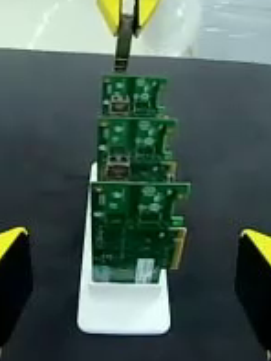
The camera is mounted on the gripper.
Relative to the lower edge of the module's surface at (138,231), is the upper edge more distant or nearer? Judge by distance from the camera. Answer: Nearer
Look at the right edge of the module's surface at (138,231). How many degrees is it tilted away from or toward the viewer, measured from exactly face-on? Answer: Away by 4°
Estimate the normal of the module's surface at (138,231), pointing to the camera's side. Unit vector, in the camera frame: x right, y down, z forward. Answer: (0.04, 0.66, -0.75)
